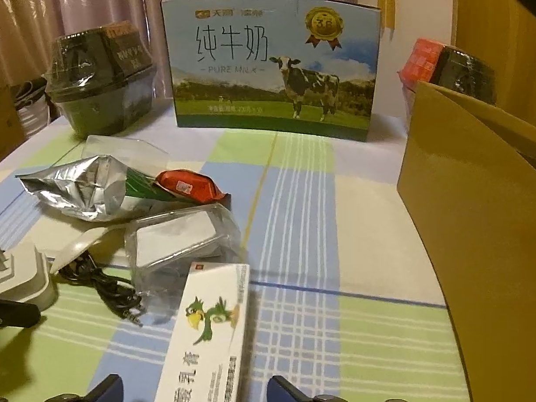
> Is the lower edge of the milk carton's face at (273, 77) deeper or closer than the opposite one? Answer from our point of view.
Deeper.
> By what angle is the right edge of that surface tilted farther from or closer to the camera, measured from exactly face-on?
Closer by 2°.
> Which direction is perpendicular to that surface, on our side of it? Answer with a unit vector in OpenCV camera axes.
[-0.07, 0.54, -0.84]
